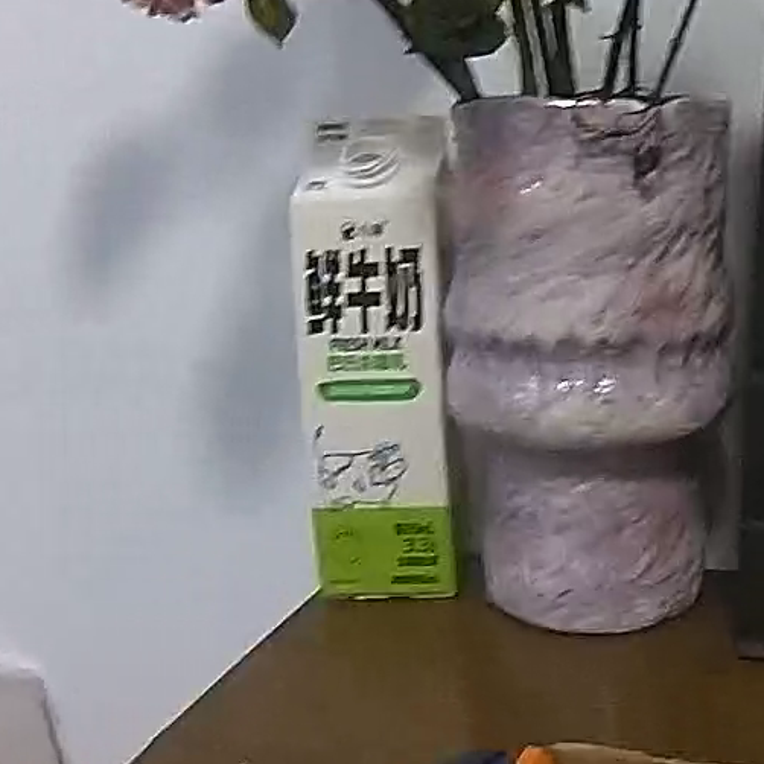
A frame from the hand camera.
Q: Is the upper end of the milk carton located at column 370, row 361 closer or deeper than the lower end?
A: closer
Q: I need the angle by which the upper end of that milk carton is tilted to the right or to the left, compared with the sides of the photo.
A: 2 degrees to the left
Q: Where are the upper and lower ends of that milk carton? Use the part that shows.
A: column 369, row 120 and column 388, row 601
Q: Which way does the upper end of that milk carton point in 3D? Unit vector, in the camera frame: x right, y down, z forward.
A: x=-0.05, y=-0.98, z=-0.20
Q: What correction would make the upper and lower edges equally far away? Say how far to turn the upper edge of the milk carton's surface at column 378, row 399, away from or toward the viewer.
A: turn it 14 degrees away from the viewer
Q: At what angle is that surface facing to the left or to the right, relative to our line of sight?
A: 14 degrees to the left
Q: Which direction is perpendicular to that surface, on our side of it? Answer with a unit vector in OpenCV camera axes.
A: x=-0.23, y=0.21, z=-0.95
